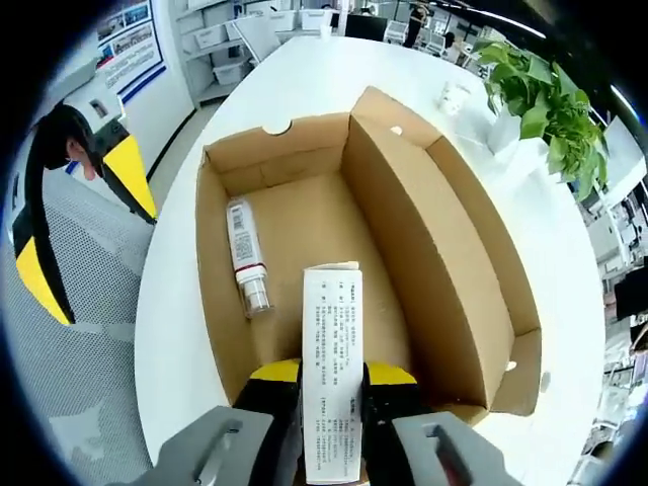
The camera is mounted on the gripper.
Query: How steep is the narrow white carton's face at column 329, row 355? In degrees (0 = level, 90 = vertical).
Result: 2 degrees
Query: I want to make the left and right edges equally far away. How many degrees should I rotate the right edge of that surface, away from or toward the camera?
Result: Turn it toward the camera by 2 degrees
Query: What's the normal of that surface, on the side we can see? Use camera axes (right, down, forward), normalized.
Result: [0.01, -0.41, -0.91]
